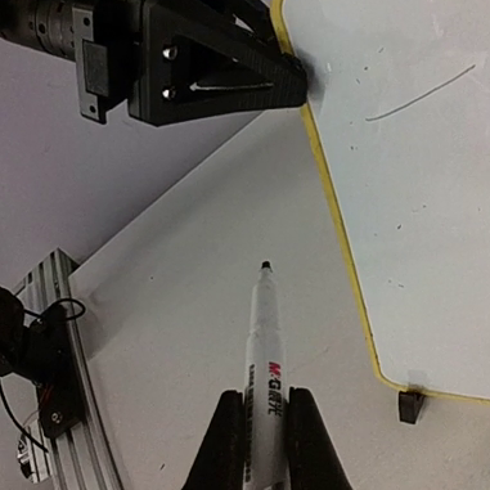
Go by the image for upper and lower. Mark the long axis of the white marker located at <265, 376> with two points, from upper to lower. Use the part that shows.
<266, 263> and <265, 489>
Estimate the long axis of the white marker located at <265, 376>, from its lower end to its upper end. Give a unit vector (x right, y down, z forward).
[0.05, -0.52, 0.85]
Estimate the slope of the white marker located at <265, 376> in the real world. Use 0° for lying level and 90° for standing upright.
20°
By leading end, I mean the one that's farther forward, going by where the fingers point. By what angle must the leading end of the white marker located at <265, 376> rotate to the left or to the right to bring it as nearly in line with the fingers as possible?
0°
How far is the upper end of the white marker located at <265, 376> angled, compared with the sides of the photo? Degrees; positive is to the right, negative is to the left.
0
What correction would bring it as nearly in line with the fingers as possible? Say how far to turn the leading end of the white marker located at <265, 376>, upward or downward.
turn it up by 3°
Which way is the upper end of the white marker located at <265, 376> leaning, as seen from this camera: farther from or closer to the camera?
farther
